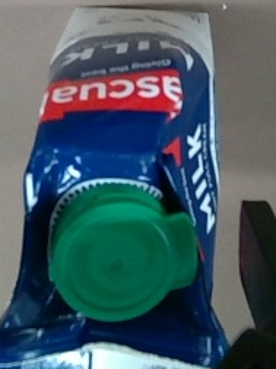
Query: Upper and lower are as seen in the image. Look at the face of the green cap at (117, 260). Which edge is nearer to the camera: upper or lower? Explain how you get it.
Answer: Normal (right, down, forward): (0.09, 0.40, -0.91)
Result: upper
